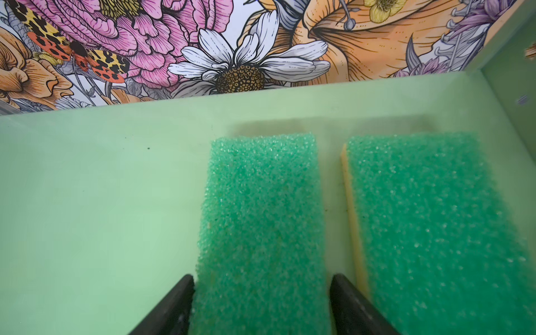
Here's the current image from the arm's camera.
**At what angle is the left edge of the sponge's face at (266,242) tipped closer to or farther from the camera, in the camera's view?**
6 deg farther from the camera

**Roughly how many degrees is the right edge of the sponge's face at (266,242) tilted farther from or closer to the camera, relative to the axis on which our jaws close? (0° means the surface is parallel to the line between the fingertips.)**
8 deg closer to the camera

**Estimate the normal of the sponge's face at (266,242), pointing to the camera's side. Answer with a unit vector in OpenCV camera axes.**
(-0.10, -0.43, -0.90)

